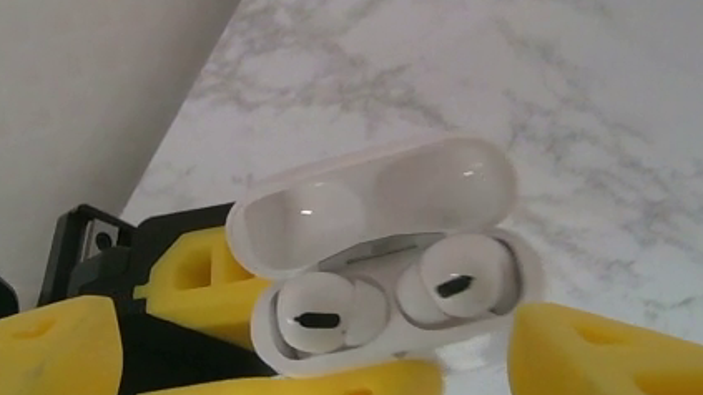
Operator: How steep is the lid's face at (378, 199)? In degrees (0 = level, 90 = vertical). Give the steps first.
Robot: Normal (right, down, forward): [-0.07, 0.37, -0.93]
Up: [-0.51, -0.38, -0.77]
Result: 52 degrees.
